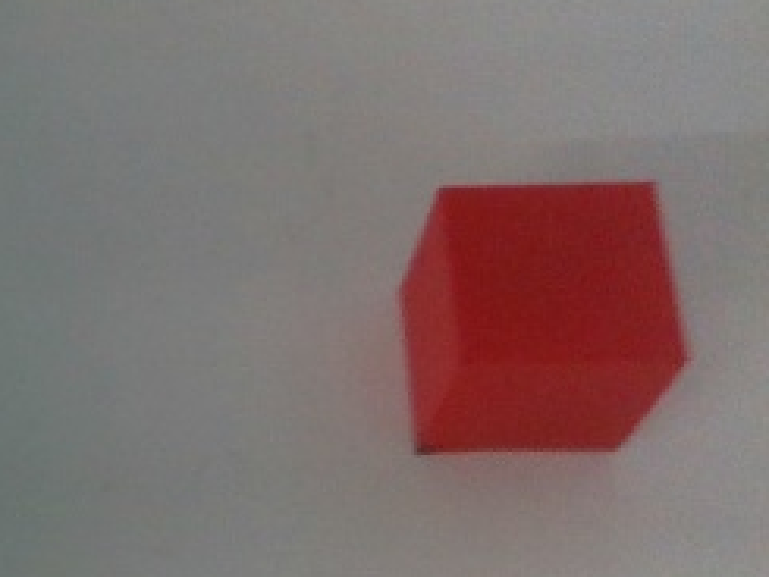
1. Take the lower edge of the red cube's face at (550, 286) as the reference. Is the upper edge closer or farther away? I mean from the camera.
Farther away
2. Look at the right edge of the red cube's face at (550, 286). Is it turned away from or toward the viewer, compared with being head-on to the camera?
Away
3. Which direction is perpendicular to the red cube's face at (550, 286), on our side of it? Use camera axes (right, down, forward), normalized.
[0.17, -0.46, -0.87]
